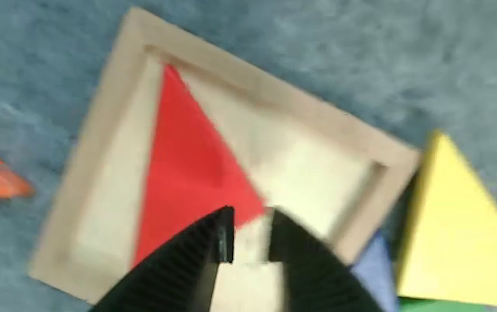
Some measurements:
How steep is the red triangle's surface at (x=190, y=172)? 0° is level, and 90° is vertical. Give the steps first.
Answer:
Normal (right, down, forward): [-0.06, 0.27, -0.96]
Up: [-0.04, 0.23, -0.97]
Result: 2 degrees
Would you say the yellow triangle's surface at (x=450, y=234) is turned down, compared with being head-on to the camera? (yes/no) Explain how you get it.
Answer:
Normal (right, down, forward): [-0.09, 0.28, -0.96]
Result: yes
